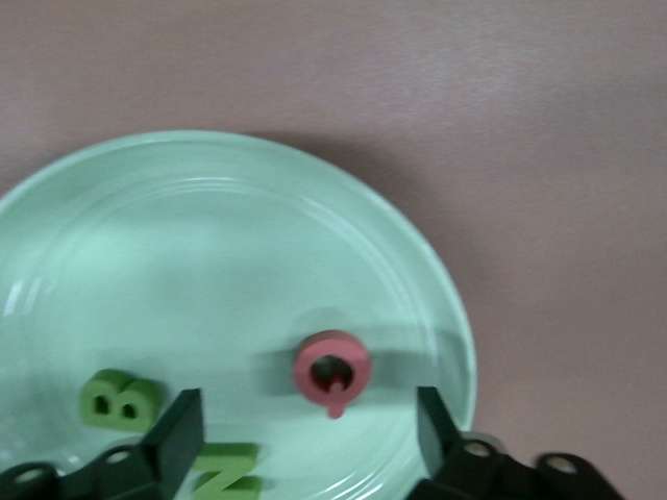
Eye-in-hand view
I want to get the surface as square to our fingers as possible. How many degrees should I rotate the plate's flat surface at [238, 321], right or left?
turn it 2 deg right
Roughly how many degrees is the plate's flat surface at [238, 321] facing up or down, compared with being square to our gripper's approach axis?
10 deg down
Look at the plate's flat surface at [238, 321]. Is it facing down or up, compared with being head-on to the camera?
down
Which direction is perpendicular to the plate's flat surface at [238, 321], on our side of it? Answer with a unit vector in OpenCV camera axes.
[-0.02, 0.29, -0.96]
